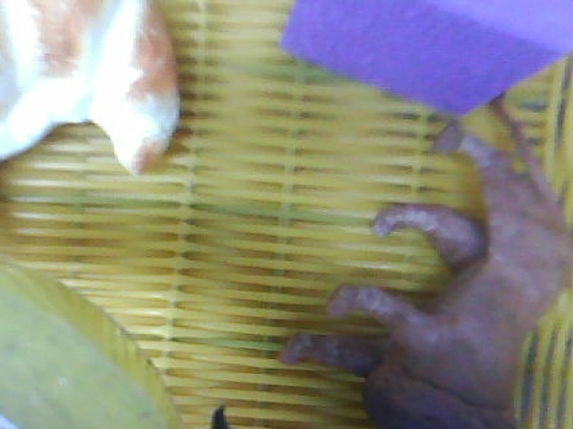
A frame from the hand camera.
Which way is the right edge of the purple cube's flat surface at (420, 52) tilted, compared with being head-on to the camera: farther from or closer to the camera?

closer to the camera

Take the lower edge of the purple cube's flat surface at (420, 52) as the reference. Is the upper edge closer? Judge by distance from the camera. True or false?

true

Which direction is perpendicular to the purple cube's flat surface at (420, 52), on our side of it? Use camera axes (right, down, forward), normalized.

[-0.39, 0.91, -0.16]

